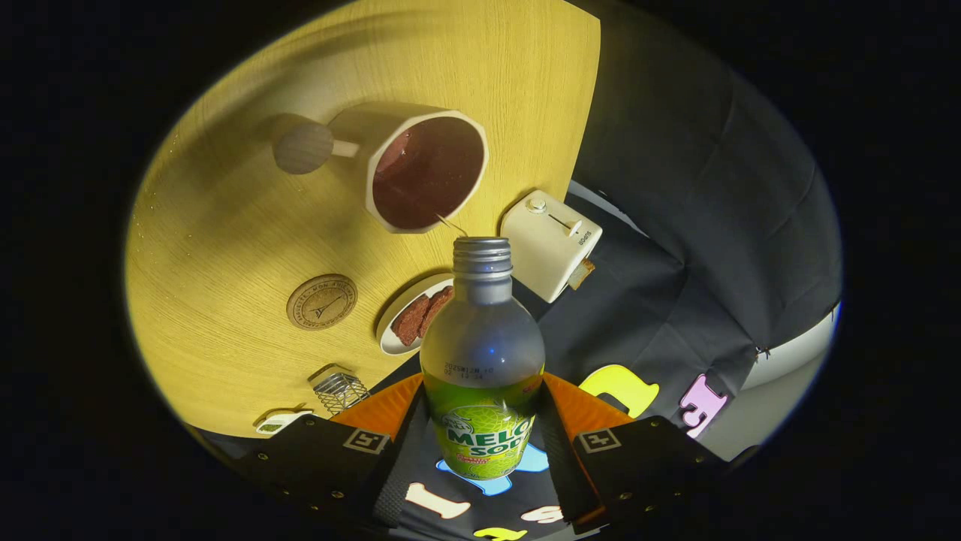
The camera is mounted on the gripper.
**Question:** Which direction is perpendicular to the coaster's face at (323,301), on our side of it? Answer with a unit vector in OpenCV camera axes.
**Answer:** x=0.71, y=0.58, z=-0.39

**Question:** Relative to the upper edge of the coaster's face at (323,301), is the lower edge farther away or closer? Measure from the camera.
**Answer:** Farther away.

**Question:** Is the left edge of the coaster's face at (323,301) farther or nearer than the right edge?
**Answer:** Nearer.

